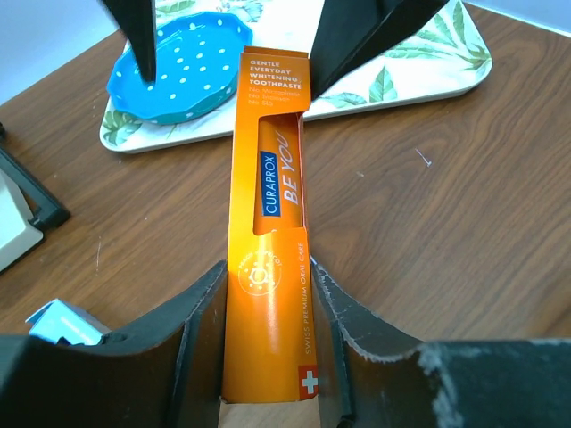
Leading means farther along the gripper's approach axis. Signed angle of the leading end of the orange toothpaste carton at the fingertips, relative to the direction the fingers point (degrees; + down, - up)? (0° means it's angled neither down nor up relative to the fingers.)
-15
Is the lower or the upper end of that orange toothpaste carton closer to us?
lower
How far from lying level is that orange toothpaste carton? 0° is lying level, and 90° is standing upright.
3°
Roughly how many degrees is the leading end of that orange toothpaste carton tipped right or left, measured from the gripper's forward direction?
2° left
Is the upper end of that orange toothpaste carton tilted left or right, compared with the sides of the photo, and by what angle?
0°
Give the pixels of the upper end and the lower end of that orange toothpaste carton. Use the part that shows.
column 267, row 47 and column 270, row 402
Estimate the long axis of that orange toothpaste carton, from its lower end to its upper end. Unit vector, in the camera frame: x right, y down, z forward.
(-0.03, -0.89, 0.46)
